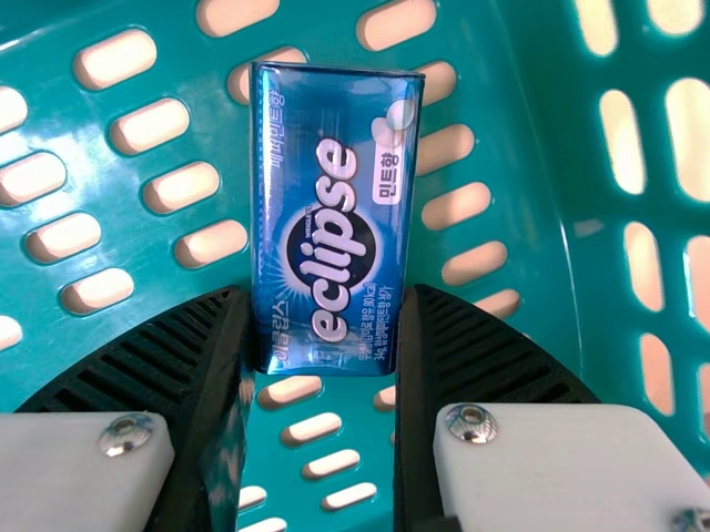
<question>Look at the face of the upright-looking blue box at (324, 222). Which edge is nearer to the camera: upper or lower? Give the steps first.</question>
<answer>Normal (right, down, forward): [0.03, 0.34, -0.94]
Result: upper</answer>
